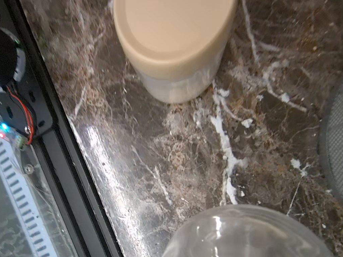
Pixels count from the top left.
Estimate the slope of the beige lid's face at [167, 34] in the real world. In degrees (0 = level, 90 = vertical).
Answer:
3 deg
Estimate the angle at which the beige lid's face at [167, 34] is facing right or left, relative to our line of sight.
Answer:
Left by 7 deg
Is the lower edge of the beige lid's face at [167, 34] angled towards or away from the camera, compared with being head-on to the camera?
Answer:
Towards
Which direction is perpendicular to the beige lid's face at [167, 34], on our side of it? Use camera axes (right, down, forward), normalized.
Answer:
x=-0.08, y=-0.09, z=-0.99
